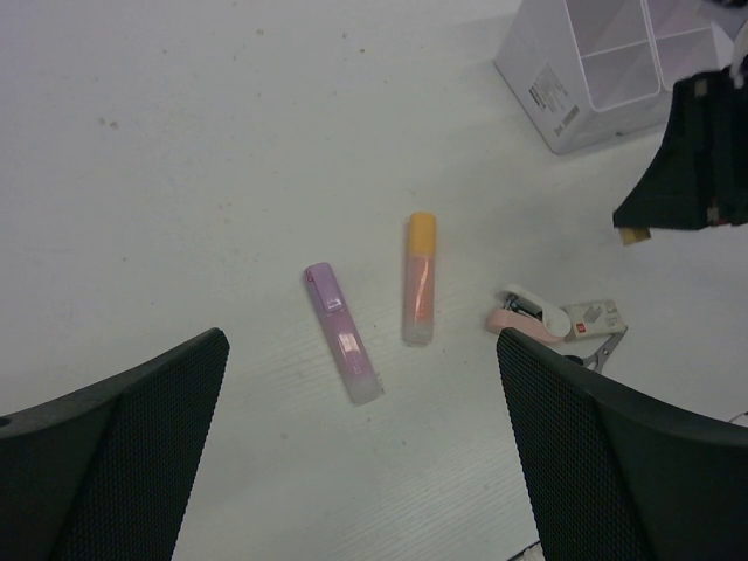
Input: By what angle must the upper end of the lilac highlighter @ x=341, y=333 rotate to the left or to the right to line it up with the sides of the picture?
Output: turn it right by 21°
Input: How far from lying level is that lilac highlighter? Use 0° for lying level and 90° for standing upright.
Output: 4°
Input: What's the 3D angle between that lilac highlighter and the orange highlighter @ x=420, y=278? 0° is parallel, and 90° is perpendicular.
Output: 27°
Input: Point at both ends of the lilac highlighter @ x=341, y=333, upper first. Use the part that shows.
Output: x=315, y=265 and x=368, y=402
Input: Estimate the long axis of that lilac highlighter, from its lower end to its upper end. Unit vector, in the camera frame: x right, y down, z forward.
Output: [-0.37, -0.90, 0.21]
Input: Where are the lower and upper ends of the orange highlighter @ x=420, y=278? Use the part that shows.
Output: x=417, y=343 and x=423, y=213
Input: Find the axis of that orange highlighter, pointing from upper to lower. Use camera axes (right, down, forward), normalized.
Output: [-0.07, 0.95, -0.31]
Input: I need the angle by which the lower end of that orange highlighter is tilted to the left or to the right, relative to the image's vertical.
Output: left by 3°
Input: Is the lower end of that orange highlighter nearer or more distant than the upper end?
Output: nearer
